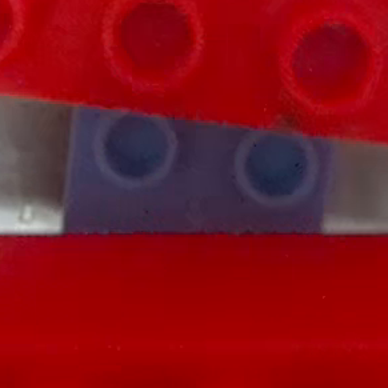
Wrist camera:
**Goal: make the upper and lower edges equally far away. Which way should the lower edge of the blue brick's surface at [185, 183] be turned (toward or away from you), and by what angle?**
turn it 17° toward me

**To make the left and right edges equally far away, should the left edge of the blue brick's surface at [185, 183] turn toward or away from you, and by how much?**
turn it 2° away from me

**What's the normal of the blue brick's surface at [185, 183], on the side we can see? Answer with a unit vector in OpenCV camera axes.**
x=0.04, y=0.30, z=-0.95

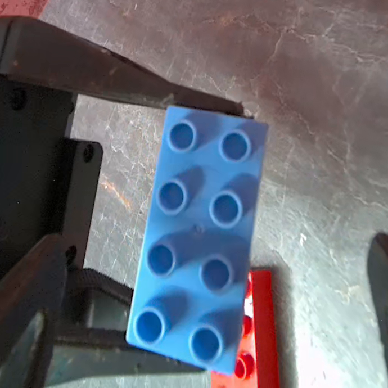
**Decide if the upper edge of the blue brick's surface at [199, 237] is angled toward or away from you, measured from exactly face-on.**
toward me

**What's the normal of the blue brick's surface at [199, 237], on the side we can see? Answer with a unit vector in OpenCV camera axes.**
x=-0.18, y=0.16, z=-0.97

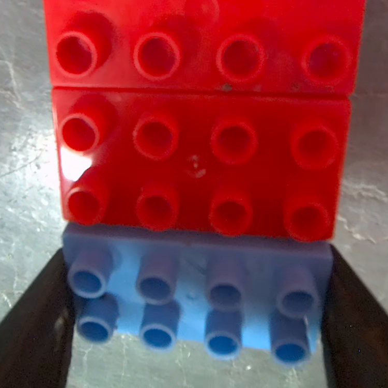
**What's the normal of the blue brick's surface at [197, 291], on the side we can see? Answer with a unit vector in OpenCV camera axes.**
x=-0.07, y=0.55, z=-0.84

